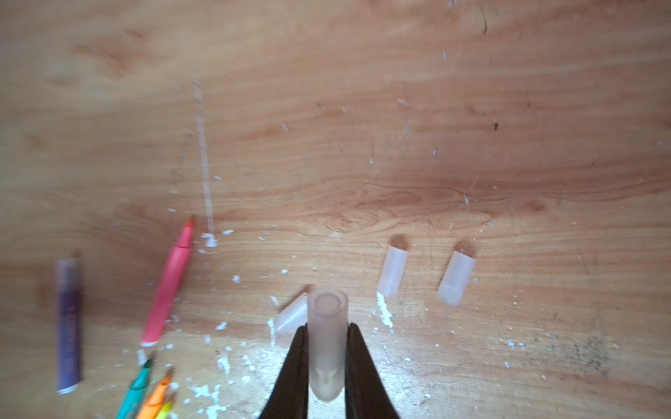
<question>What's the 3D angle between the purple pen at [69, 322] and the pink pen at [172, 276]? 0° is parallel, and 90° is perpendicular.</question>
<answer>29 deg.</answer>
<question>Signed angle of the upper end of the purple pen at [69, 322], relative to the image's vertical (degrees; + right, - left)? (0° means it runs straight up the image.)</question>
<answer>-1</answer>
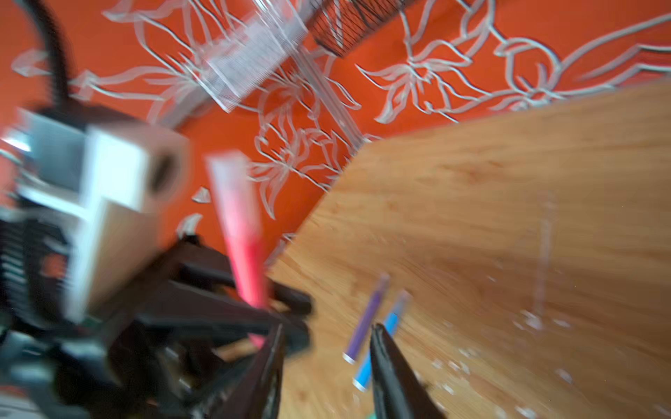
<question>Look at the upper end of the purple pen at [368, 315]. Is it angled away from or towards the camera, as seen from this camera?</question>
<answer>Away.</answer>
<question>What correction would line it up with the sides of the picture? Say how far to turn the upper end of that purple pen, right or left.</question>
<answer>Turn it left by 25 deg.</answer>
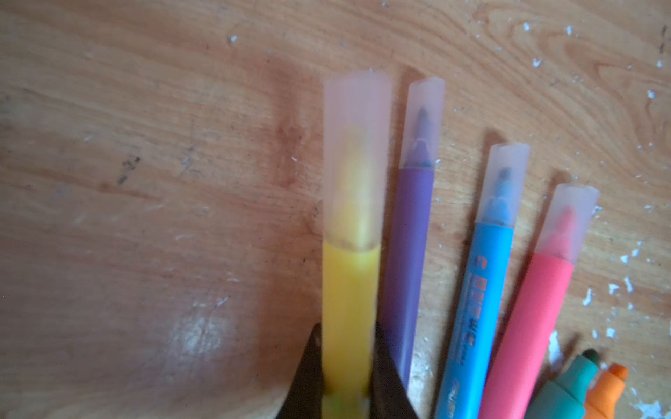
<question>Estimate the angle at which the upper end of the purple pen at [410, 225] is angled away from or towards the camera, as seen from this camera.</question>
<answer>Away by 1 deg.</answer>
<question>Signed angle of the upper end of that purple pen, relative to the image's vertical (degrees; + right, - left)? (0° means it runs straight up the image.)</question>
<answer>8</answer>
